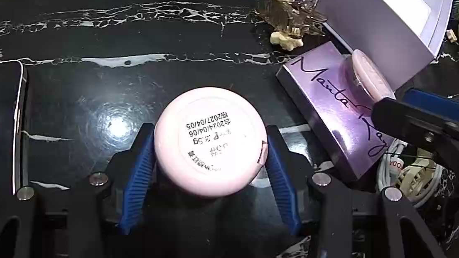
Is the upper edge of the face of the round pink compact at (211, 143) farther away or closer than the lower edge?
Farther away
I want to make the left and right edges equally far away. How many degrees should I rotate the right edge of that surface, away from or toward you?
Turn it toward me by 10 deg
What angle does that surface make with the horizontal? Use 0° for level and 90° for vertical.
3 deg
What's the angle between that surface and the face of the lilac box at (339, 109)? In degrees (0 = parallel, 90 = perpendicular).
3 deg
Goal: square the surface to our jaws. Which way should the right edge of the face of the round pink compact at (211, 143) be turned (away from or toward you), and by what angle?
Turn it toward me by 8 deg
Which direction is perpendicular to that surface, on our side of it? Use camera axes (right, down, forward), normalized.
[0.23, -0.28, -0.93]
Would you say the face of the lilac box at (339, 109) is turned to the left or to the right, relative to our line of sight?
To the right
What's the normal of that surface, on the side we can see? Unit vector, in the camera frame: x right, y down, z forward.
[0.18, -0.29, -0.94]
